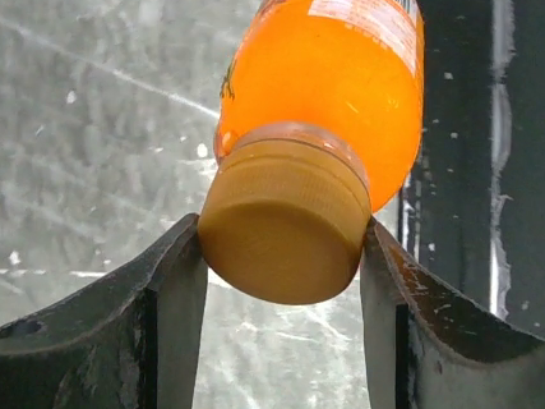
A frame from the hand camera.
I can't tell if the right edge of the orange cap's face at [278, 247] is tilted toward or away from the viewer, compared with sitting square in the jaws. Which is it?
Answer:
Toward.
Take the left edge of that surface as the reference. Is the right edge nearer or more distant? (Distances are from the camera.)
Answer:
Nearer.
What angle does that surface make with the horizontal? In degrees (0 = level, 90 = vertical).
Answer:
44 deg.
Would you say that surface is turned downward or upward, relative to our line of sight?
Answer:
Down.
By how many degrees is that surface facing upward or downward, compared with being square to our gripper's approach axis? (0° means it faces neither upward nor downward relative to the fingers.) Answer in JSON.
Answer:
{"direction": "up", "degrees": 11}
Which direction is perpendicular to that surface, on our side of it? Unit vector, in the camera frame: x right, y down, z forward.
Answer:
x=-0.21, y=0.68, z=-0.70
